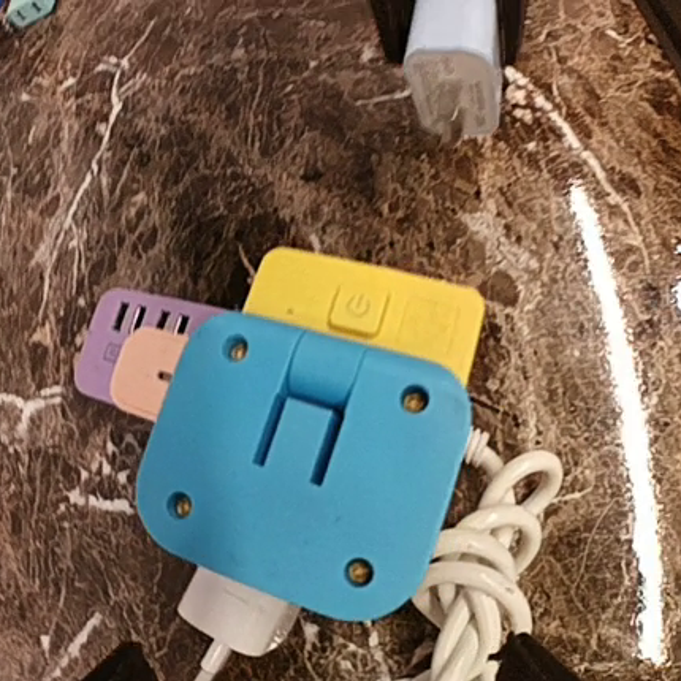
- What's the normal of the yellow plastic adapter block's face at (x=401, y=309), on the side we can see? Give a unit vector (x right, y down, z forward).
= (-0.13, -0.38, -0.91)
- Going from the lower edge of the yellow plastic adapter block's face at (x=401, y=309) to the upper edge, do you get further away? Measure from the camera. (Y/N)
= Y
